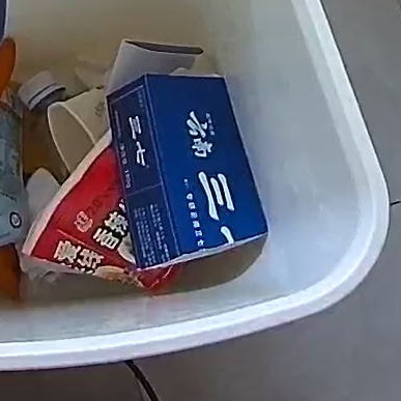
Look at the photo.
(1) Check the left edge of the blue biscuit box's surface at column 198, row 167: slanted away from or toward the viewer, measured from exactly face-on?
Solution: Toward.
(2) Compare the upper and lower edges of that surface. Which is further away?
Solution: Upper.
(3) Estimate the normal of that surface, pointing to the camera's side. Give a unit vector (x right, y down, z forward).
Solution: (0.45, -0.24, -0.86)
